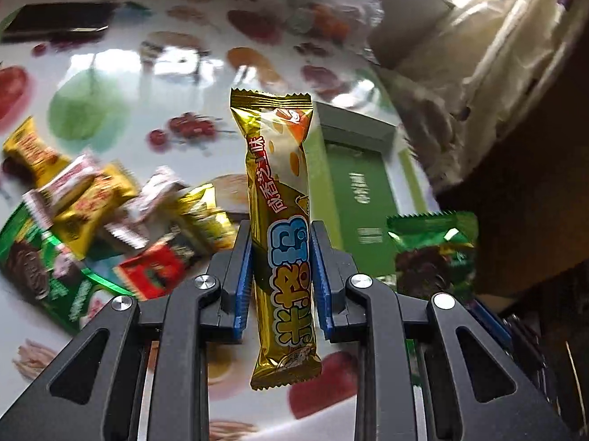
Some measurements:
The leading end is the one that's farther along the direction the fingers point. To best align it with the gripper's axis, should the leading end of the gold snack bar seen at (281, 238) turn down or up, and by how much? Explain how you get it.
Ends: upper (271, 86); lower (292, 388)
Axis, lower to upper (right, down, forward): x=-0.07, y=-1.00, z=-0.07
Fingers: x=-0.06, y=-0.47, z=0.88
Result: turn it down by 66 degrees
